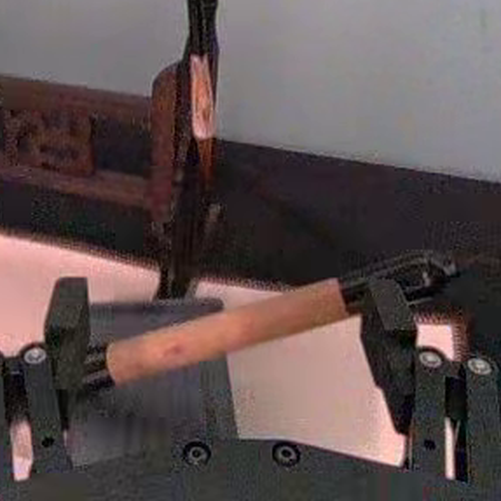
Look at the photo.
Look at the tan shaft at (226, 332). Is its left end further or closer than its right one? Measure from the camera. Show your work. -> Ends: left (107, 366); right (343, 299)
Axis, right to left (right, down, forward): [-0.94, 0.29, 0.16]
Result: further
